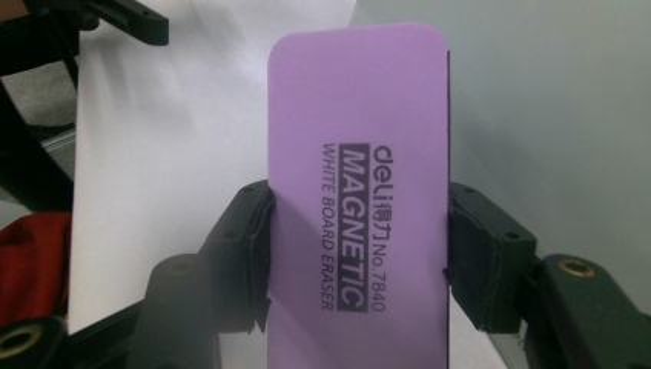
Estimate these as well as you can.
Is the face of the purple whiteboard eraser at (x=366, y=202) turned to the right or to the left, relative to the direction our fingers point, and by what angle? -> left by 12°
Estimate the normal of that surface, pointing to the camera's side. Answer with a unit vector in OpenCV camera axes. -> [-0.18, -0.03, -0.98]
